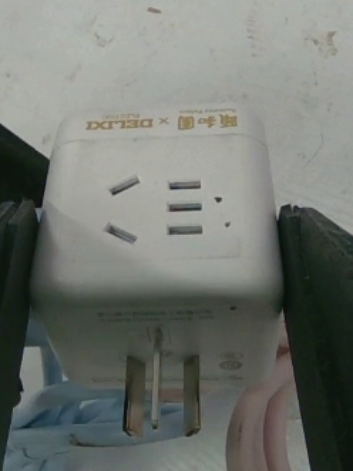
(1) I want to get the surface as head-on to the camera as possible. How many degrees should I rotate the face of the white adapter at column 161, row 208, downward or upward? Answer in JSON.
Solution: {"turn": "down", "degrees": 35}
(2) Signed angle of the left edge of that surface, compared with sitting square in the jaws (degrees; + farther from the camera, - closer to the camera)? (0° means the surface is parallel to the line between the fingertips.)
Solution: 5
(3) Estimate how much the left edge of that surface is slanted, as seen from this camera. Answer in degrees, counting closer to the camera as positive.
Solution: -6
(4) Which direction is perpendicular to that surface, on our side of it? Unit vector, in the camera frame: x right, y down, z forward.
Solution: (-0.07, -0.54, -0.84)
